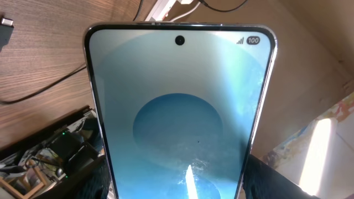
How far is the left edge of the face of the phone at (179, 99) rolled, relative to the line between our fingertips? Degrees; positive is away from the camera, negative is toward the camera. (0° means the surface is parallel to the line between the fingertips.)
-2
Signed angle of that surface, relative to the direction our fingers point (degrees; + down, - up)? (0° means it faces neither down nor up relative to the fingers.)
-2
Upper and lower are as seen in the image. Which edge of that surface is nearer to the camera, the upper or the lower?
the upper edge
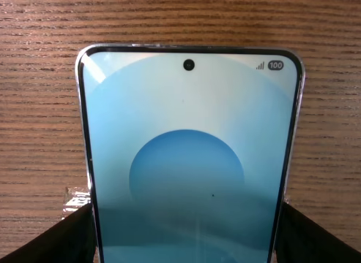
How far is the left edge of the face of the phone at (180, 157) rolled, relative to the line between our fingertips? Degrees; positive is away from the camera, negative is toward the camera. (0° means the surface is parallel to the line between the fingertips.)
-1
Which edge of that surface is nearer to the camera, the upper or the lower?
the upper edge
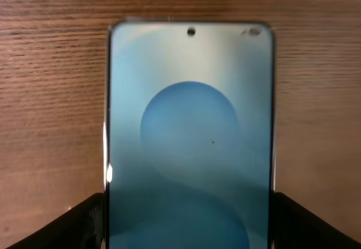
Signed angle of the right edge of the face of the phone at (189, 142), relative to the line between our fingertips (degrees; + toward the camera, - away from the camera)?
-4
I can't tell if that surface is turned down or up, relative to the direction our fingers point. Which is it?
up
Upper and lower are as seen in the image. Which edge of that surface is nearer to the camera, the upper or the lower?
the upper edge
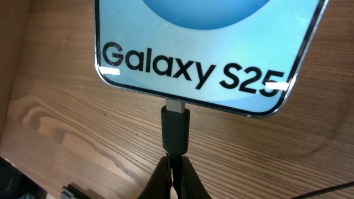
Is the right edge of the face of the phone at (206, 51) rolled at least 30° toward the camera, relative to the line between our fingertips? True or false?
false
